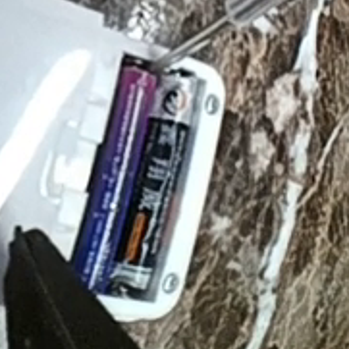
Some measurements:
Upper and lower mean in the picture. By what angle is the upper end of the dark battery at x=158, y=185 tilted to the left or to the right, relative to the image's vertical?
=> 14° right
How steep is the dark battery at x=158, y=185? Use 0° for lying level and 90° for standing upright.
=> 1°
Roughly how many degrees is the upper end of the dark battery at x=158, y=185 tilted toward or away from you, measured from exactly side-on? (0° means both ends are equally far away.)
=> 5° away
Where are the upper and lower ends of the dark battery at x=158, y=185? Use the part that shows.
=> x=181, y=73 and x=127, y=295
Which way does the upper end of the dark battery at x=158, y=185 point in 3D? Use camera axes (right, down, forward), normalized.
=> x=0.20, y=-0.97, z=0.11
